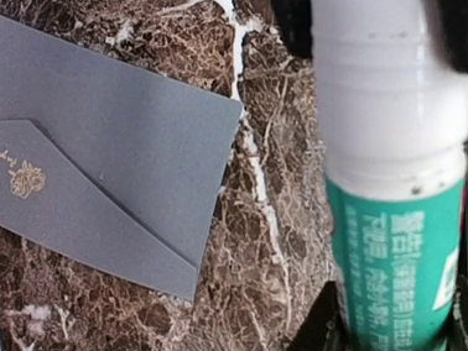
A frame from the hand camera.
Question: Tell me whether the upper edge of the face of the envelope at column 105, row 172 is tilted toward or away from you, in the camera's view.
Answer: away

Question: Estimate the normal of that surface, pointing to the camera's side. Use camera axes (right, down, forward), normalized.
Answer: x=0.04, y=-0.15, z=-0.99

